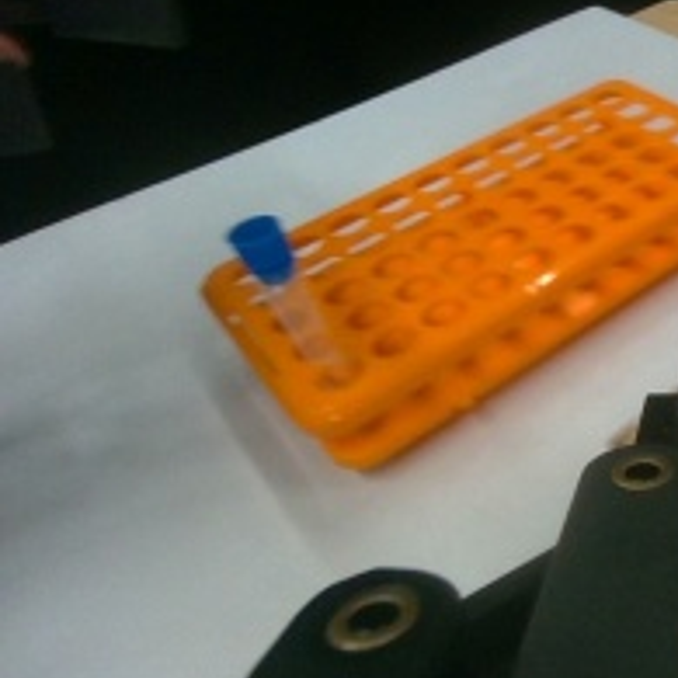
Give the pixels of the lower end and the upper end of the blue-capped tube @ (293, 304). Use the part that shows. (338, 386) and (246, 219)
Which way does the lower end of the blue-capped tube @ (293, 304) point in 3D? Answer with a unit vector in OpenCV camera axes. (0.29, 0.63, 0.72)
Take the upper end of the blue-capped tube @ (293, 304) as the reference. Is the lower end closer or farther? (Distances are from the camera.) Farther
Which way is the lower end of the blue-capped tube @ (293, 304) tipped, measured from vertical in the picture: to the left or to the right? Right
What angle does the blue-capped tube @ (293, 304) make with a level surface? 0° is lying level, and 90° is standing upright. 81°
